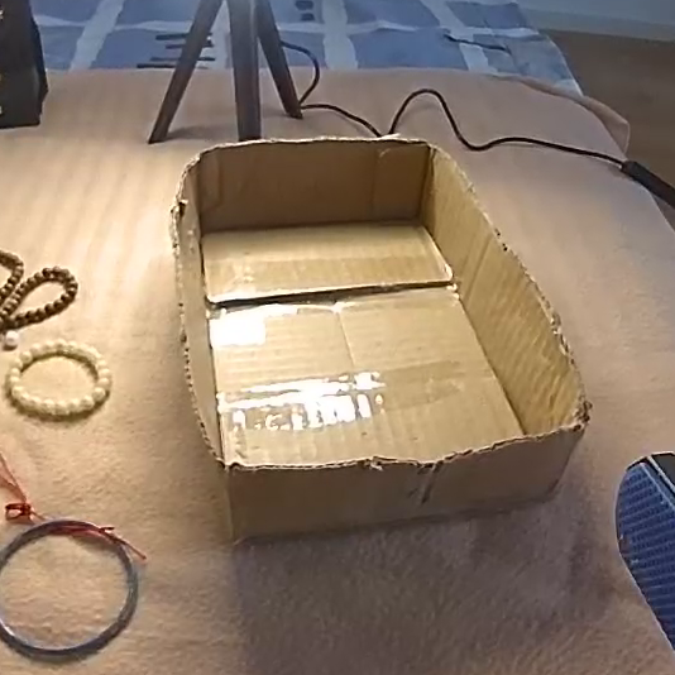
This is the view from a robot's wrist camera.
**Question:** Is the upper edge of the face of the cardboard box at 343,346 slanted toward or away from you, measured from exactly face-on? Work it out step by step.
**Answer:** Normal (right, down, forward): (0.06, -0.73, -0.68)
Result: away

